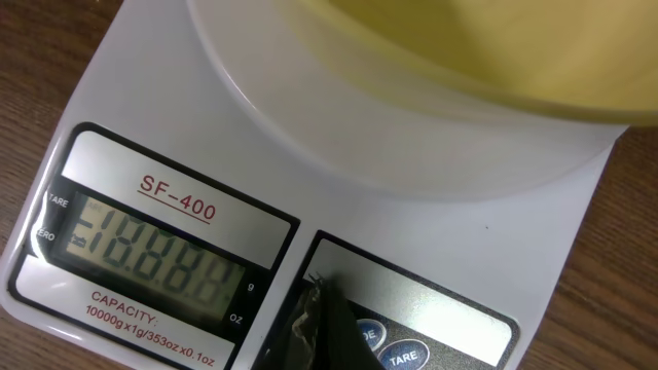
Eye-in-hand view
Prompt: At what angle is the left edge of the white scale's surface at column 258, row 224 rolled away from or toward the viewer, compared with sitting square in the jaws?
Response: 1 degree toward.

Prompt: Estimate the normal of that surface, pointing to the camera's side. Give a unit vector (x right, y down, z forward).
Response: [0.03, 0.04, -1.00]

